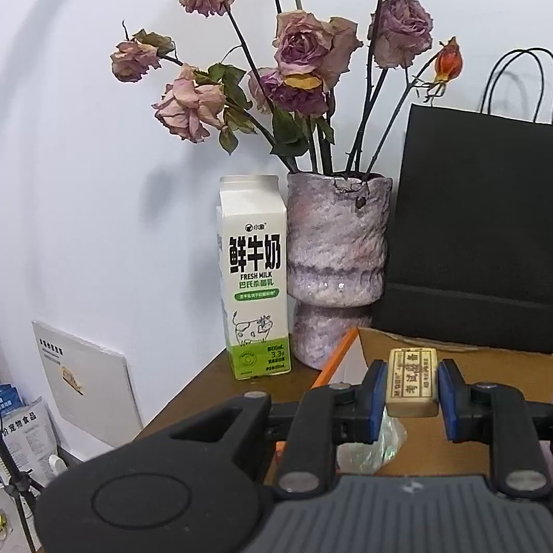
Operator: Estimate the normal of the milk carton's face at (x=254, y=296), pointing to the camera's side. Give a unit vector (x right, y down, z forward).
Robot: (0.23, 0.29, -0.93)
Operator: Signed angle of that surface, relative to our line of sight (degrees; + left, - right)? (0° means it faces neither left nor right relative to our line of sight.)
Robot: -11
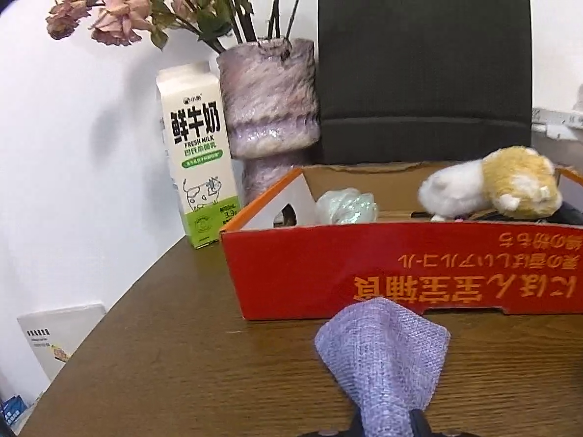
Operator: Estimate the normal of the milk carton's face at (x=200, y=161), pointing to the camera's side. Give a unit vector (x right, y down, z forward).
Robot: (0.41, 0.19, -0.89)
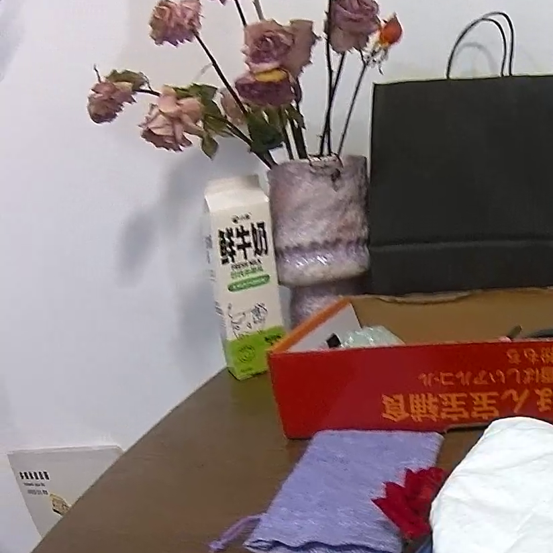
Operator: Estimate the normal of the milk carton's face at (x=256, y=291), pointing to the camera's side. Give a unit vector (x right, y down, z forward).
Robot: (0.25, 0.04, -0.97)
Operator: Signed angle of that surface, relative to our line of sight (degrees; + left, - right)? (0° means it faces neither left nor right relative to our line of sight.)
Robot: -12
